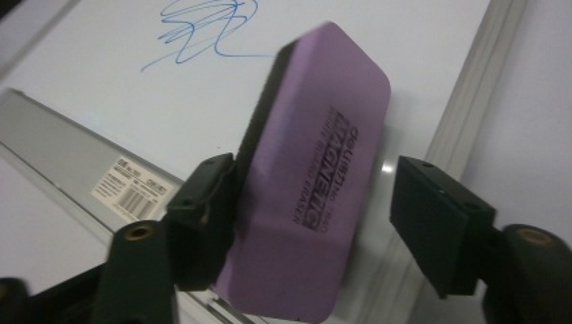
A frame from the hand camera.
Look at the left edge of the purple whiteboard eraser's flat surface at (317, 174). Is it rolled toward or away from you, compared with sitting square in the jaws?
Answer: Toward
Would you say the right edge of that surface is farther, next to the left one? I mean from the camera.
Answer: Yes
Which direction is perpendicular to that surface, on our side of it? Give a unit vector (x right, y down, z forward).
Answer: x=0.57, y=-0.01, z=-0.82
